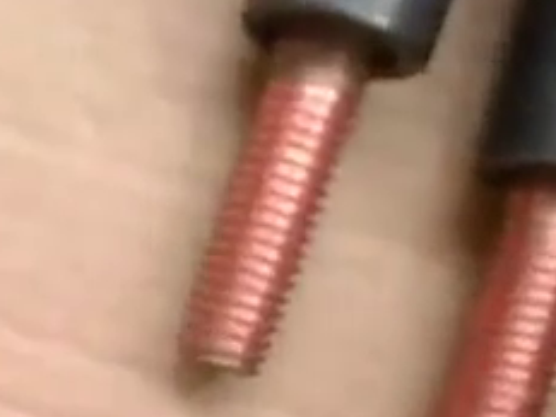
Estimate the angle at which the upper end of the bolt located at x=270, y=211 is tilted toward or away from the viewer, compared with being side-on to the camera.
away by 5 degrees

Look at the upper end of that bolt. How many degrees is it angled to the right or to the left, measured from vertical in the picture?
right by 20 degrees

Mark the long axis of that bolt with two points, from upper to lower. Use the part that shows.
x=332, y=36 and x=214, y=370

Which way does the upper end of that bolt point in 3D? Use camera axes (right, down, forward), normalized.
x=0.31, y=-0.95, z=0.10

